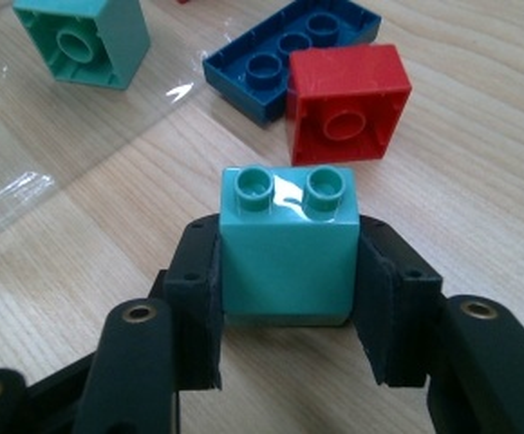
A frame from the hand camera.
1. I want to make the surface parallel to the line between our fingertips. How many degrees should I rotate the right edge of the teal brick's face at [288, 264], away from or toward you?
Turn it away from me by 2 degrees
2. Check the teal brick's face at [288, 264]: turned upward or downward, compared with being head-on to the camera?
Down
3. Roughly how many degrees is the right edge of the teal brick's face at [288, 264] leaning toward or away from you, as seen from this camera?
Away by 3 degrees
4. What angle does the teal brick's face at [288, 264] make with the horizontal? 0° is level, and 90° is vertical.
44 degrees
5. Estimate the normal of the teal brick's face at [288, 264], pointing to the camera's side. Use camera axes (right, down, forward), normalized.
[-0.01, 0.27, -0.96]
